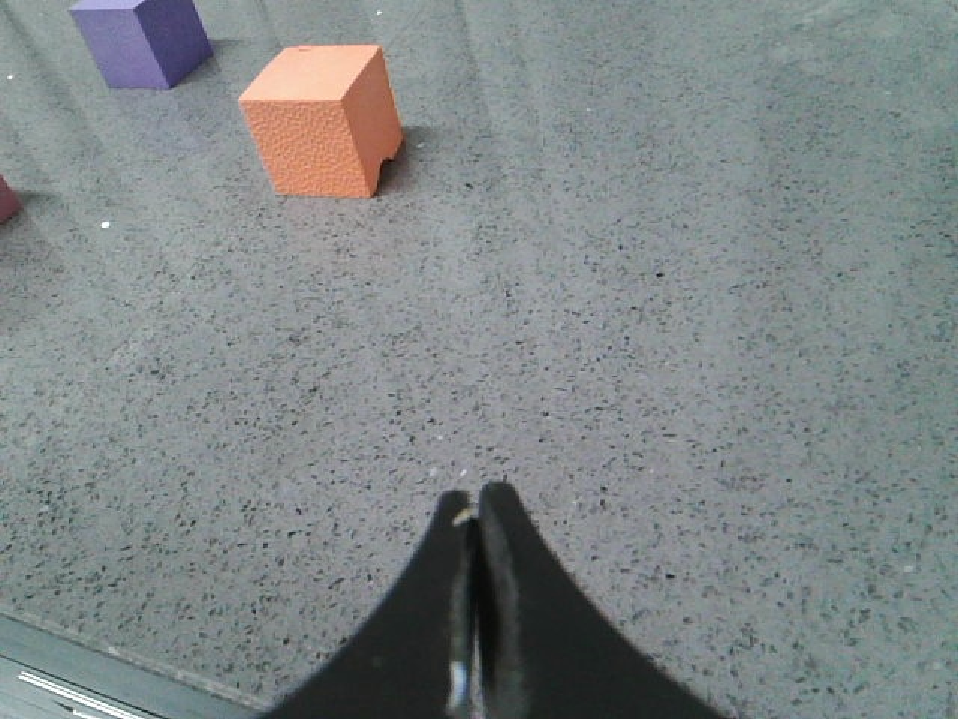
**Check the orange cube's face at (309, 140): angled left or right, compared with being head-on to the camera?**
Left

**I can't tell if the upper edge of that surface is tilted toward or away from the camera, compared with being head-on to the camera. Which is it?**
Toward

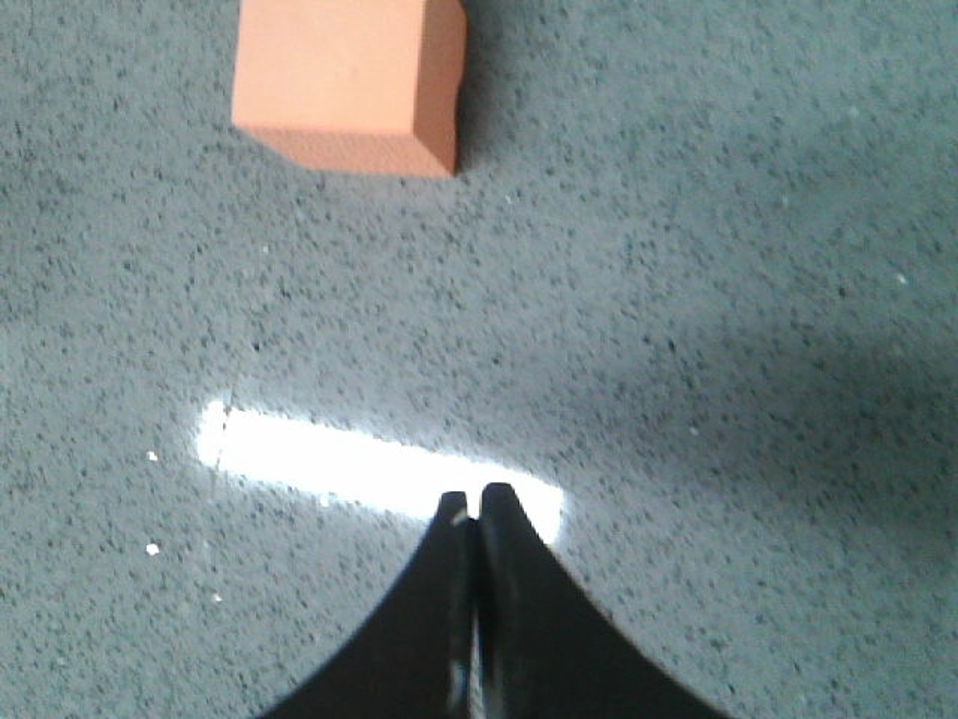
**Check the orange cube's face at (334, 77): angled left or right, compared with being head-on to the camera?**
Left

